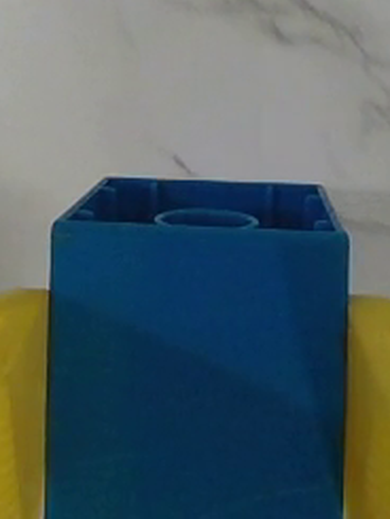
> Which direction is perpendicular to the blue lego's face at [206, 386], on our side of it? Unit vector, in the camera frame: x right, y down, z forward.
[-0.06, 0.15, -0.99]
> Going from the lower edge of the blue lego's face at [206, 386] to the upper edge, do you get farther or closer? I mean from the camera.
Closer
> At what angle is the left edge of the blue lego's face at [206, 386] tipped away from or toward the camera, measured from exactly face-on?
3 degrees away
